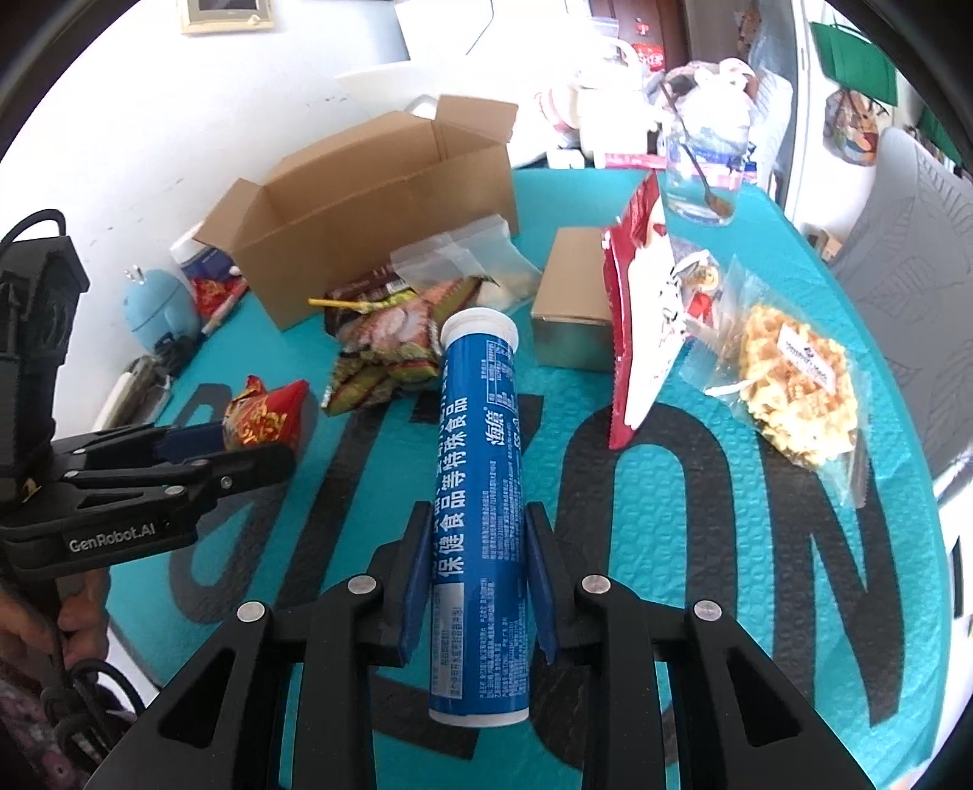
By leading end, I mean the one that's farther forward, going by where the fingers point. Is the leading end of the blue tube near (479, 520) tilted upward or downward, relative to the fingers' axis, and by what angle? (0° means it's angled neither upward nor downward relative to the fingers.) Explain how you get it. Ends: upper (477, 308); lower (480, 728)
Axis, lower to upper (right, down, forward): x=-0.02, y=-0.79, z=0.61
Fingers: x=-0.02, y=-0.21, z=0.98
Result: 41° up
